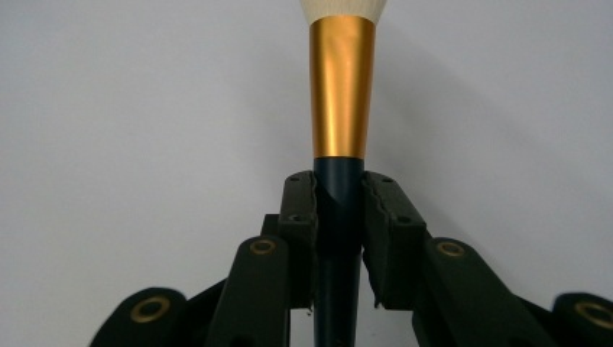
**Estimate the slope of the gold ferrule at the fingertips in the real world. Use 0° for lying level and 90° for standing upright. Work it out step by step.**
Ends: upper (342, 17); lower (340, 158)
Axis, lower to upper (right, down, forward): [0.01, -1.00, 0.00]
Up: [-0.08, -0.27, -0.96]
Result: 16 degrees

